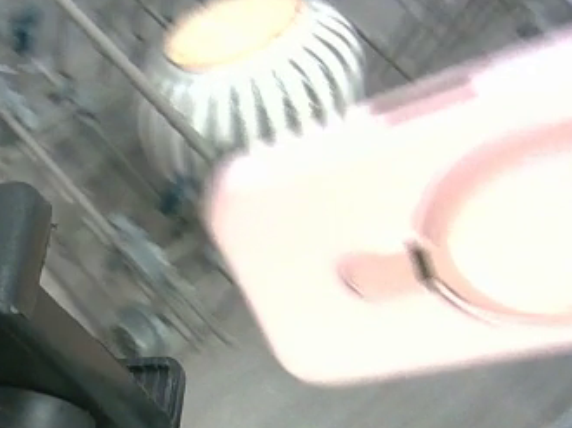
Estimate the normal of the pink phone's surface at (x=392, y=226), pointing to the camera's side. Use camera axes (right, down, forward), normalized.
(-0.13, 0.46, -0.88)
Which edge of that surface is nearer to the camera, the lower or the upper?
Upper
